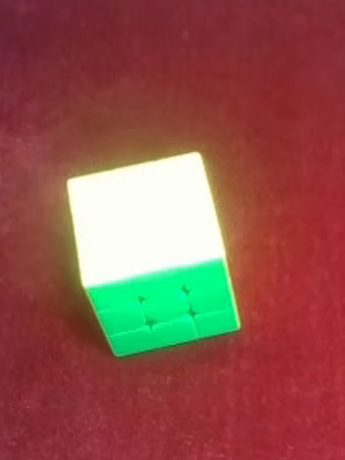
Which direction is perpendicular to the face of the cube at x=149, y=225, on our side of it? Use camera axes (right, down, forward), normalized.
(-0.16, -0.62, -0.77)
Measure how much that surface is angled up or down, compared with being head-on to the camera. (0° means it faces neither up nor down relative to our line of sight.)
up by 39°
